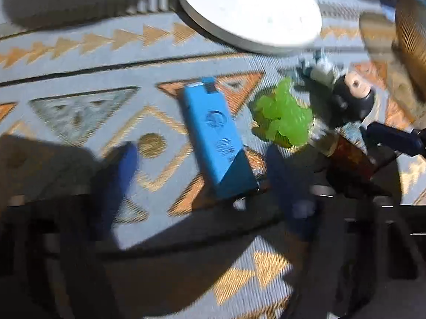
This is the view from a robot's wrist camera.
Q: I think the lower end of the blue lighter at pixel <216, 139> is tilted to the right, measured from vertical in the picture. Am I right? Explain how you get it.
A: Ends: lower <234, 199>; upper <198, 79>
Result: yes
